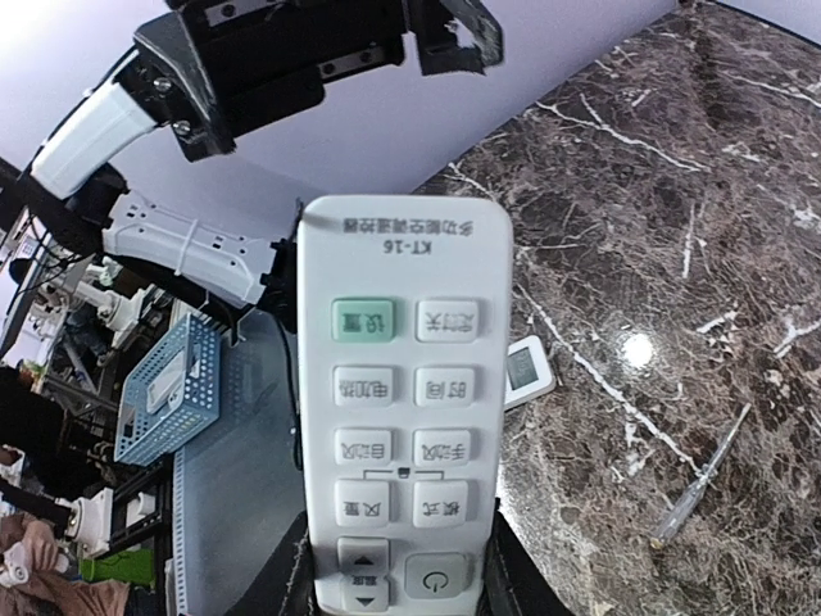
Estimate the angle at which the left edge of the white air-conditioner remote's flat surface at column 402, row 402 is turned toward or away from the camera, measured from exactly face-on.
1° toward

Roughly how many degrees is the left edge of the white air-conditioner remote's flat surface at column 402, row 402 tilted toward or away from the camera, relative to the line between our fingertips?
1° toward

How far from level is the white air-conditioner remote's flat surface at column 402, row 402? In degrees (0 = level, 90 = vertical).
51°

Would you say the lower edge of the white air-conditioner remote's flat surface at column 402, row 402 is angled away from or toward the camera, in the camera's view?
away

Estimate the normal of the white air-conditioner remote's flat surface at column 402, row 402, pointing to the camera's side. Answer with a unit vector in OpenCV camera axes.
x=0.04, y=0.08, z=-1.00

